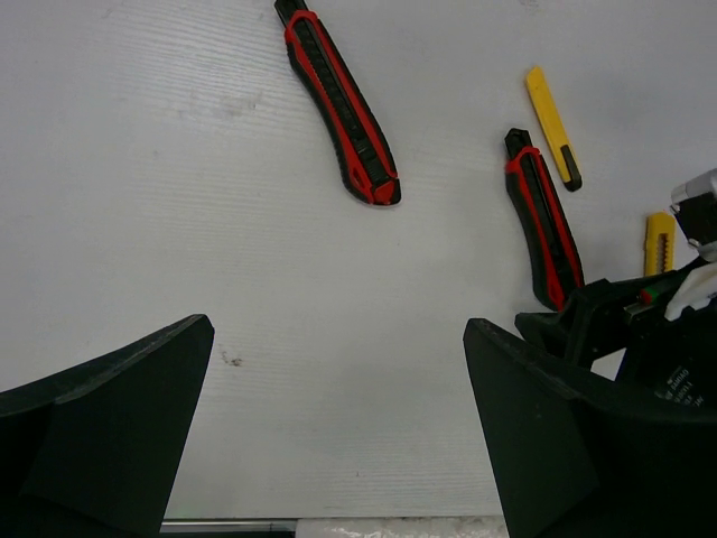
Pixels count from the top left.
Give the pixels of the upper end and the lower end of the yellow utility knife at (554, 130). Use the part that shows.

(531, 68) and (576, 190)

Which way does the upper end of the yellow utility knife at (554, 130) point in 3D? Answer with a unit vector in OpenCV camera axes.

(-0.45, -0.86, -0.23)

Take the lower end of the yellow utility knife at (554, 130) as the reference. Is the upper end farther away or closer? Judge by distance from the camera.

Closer

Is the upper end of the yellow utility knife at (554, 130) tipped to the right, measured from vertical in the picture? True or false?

False

